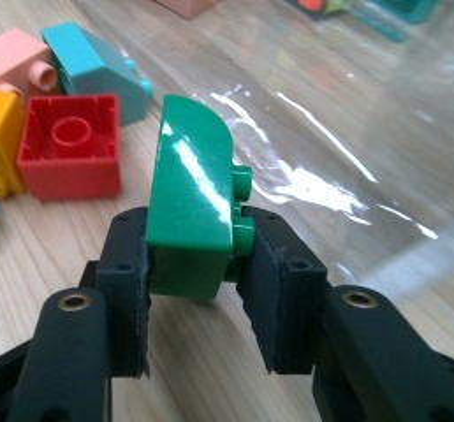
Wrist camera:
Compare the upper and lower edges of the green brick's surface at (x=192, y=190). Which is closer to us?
The lower edge.
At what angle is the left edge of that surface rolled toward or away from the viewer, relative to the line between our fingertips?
1° away from the viewer.
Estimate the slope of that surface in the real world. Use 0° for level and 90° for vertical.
4°.
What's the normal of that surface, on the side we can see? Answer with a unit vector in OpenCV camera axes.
x=0.13, y=-0.50, z=-0.86
